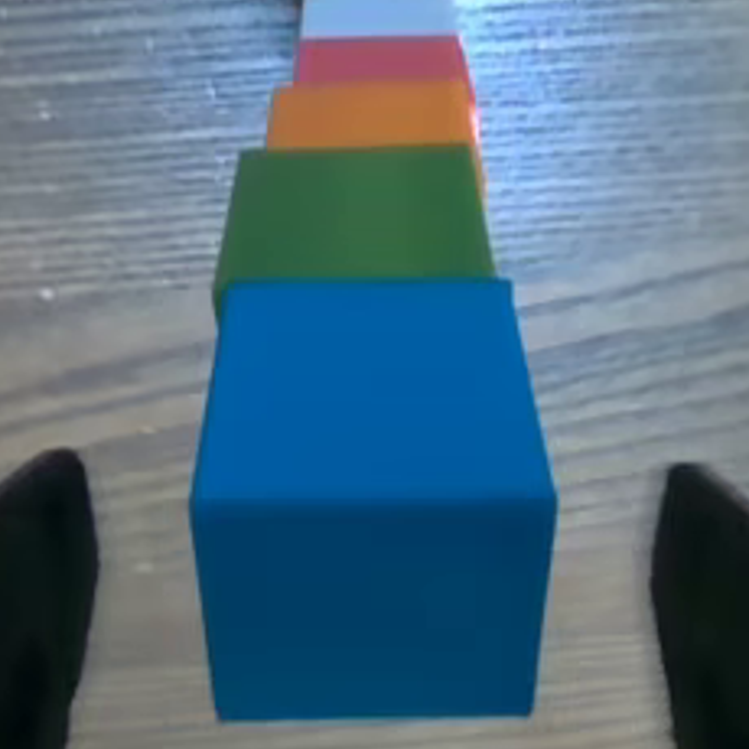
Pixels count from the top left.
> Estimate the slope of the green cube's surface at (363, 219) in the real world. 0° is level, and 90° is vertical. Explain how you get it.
Normal (right, down, forward): (-0.04, -0.74, -0.67)
Up: (0.03, 0.63, -0.78)
Result: 87°
